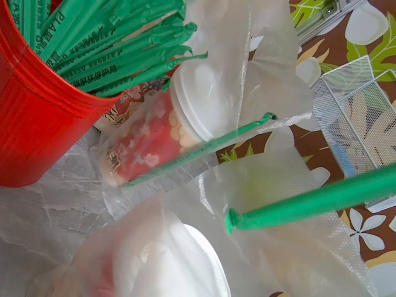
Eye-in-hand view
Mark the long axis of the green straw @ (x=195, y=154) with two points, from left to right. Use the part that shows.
(x=126, y=187) and (x=276, y=115)
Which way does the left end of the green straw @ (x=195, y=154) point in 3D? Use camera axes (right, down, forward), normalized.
(-0.82, 0.36, 0.45)
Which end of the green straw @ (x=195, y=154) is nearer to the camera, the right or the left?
right
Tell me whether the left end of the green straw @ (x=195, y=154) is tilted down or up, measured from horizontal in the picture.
down
